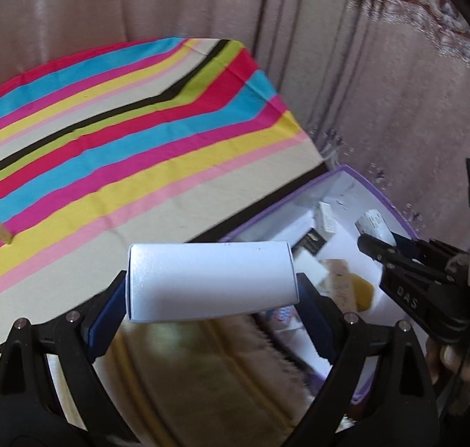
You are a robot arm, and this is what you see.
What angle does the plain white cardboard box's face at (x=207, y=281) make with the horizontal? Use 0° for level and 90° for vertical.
14 degrees.
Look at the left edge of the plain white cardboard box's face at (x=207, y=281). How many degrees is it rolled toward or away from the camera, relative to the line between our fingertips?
8 degrees toward.
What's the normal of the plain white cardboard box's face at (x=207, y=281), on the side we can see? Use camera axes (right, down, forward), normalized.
[0.25, -0.38, -0.89]
